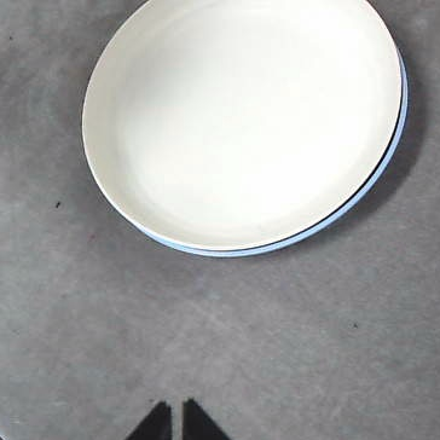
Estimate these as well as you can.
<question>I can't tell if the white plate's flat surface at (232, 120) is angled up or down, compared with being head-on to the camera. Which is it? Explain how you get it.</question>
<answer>Normal (right, down, forward): [-0.25, -0.42, -0.87]
Result: up</answer>
